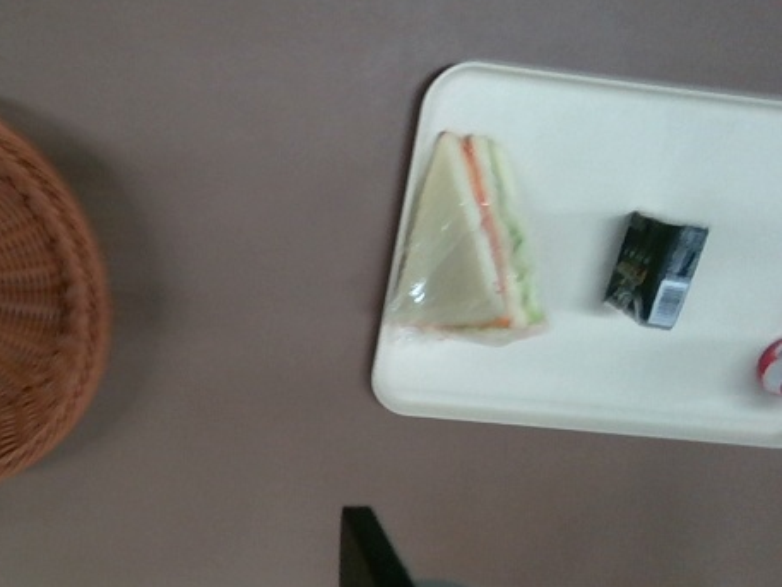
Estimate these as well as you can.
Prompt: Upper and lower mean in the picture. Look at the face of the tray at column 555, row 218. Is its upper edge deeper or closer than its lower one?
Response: closer

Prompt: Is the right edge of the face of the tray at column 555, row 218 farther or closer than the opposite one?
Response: farther

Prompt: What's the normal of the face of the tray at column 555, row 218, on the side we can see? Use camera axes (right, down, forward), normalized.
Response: x=0.24, y=0.29, z=-0.93

